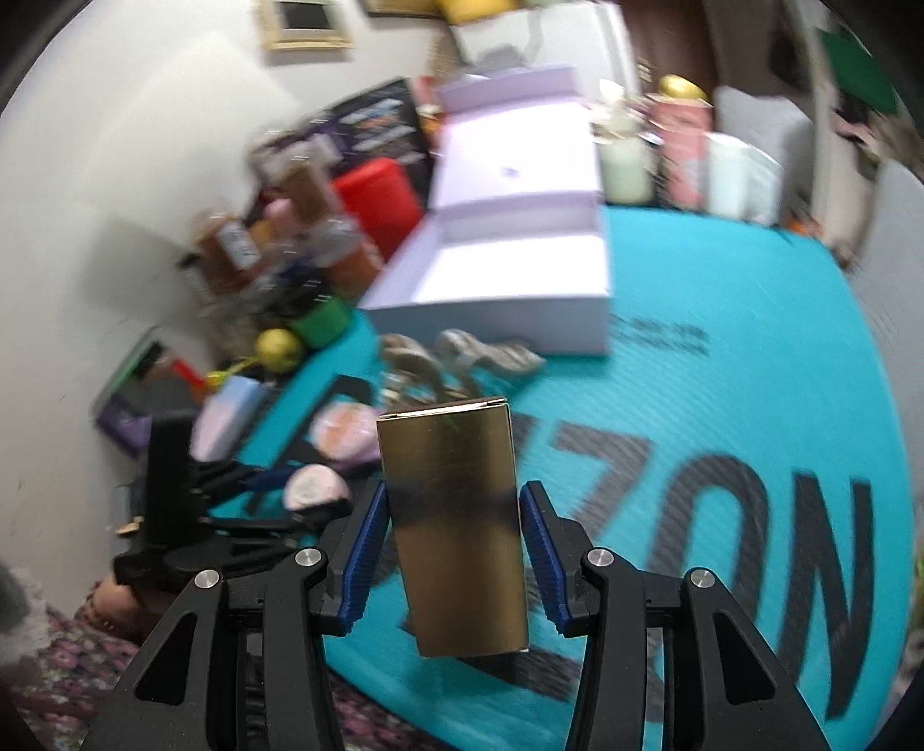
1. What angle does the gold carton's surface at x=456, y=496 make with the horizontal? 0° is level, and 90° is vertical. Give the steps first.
Normal (right, down, forward): x=-0.05, y=-0.17, z=-0.98
Up: x=-0.28, y=-0.65, z=-0.70
Result: 35 deg
